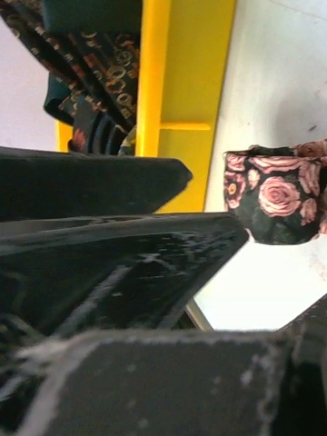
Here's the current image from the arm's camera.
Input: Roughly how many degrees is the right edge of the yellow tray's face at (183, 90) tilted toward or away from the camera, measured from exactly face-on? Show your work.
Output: Normal (right, down, forward): [0.54, 0.50, -0.68]
Result: away by 36°
